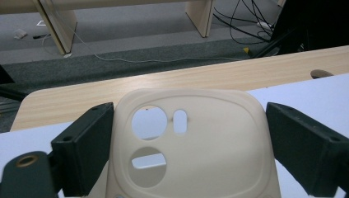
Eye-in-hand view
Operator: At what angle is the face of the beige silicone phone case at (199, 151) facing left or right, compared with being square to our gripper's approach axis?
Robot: 0°
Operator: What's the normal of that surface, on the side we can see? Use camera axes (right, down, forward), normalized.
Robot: [0.00, -0.15, -0.99]
